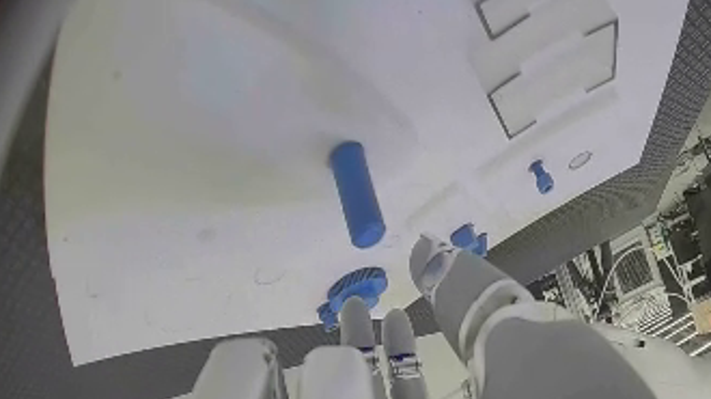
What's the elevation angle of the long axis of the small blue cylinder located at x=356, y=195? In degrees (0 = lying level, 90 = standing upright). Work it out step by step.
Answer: Ends: lower x=372, y=245; upper x=342, y=143
Axis, upper to lower (right, down, forward): [0.28, 0.77, -0.58]
Up: [0.26, 0.80, -0.54]
Result: 87°
